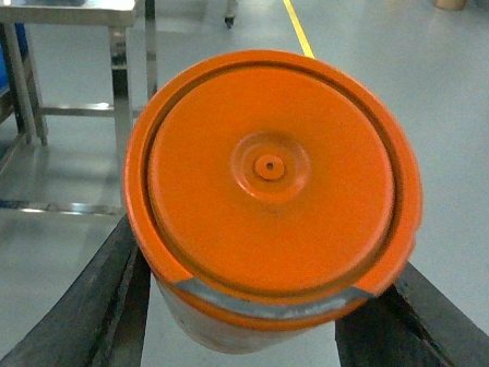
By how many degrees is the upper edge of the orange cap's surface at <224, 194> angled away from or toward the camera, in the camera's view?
Away by 7°
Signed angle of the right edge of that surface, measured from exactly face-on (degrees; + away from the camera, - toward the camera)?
4
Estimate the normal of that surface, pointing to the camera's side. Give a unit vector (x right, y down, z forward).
(0.11, -0.14, -0.98)
